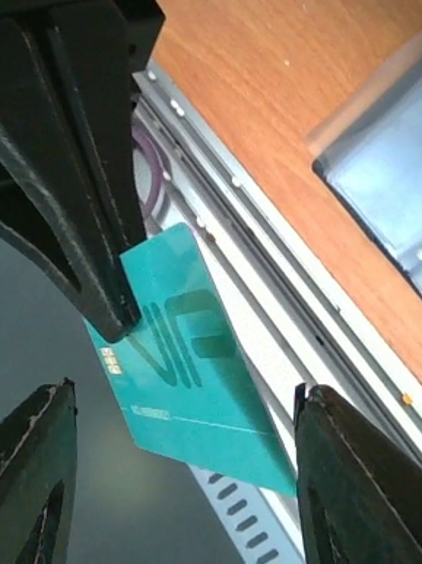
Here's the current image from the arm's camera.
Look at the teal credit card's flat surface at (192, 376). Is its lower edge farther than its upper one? yep
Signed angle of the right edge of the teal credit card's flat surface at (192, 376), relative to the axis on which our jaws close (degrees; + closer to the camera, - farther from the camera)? 54
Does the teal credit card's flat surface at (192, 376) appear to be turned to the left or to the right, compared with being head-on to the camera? to the left
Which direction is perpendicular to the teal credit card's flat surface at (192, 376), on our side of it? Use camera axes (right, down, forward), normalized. (-0.79, 0.35, -0.50)
